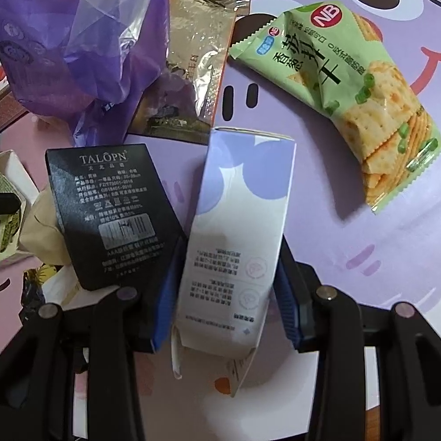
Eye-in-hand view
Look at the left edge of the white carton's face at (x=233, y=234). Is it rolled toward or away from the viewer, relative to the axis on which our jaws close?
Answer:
away
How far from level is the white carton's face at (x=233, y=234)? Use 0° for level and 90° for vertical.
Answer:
5 degrees
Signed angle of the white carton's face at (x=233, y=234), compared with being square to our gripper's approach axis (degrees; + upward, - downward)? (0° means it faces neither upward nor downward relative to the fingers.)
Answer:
27
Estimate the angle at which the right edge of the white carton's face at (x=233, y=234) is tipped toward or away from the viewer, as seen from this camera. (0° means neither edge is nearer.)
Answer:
toward by 7 degrees
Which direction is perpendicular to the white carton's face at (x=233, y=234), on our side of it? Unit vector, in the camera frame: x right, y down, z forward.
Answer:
[-0.18, -0.03, -0.98]
